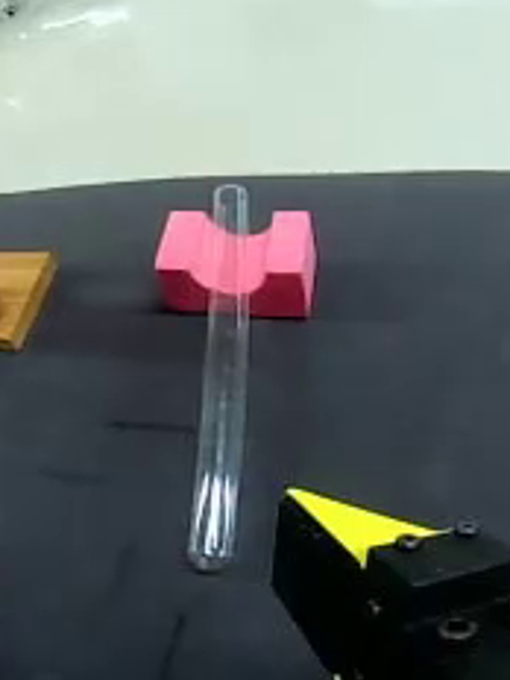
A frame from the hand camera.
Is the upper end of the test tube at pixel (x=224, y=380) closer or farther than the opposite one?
farther
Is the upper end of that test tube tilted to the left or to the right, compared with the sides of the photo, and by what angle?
right by 3 degrees
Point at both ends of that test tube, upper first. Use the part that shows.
(x=227, y=185) and (x=210, y=573)
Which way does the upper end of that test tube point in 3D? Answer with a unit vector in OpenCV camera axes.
(0.01, -0.92, 0.38)
